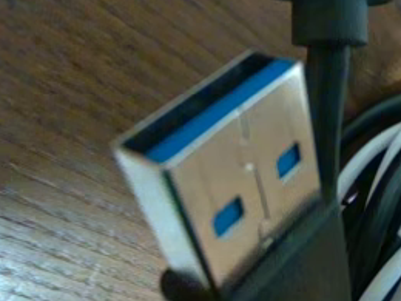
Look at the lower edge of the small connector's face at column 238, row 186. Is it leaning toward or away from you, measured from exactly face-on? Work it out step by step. Normal (right, down, forward): x=0.56, y=0.23, z=-0.80
Result: away from me
